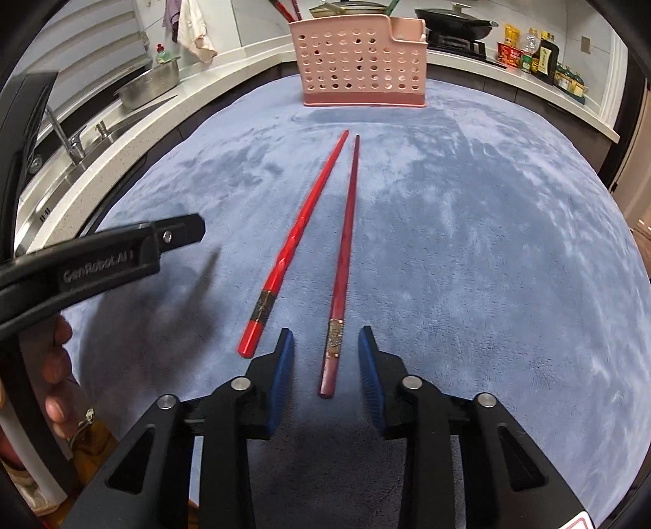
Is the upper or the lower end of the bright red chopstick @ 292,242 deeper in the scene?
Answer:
upper
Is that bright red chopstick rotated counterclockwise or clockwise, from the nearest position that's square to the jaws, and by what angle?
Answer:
CW by 22°
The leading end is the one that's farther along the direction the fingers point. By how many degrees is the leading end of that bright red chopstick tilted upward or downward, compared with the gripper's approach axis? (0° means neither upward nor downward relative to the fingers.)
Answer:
up by 45°
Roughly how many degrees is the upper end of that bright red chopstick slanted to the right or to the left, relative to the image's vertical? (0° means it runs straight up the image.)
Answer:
right by 25°
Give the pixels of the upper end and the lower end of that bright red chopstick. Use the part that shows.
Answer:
347,130 and 243,357
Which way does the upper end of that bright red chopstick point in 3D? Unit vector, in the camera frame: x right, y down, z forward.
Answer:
(0.28, -0.81, 0.52)
